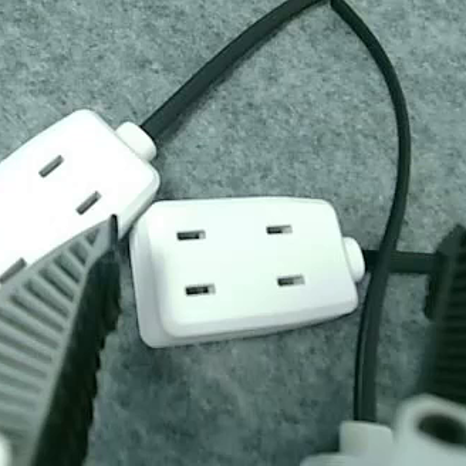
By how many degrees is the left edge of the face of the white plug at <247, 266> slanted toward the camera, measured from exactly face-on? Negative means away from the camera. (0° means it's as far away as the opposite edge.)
25
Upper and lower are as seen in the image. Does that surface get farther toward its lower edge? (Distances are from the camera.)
Nope.
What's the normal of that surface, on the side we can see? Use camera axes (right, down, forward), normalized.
x=0.40, y=-0.25, z=-0.88
